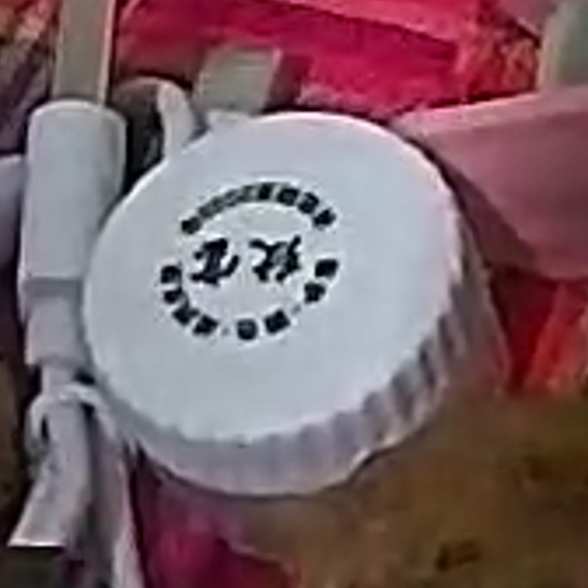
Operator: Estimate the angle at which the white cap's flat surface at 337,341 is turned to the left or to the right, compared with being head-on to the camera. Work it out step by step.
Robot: Normal (right, down, forward): (-0.28, -0.51, -0.81)
Result: Left by 18 degrees.
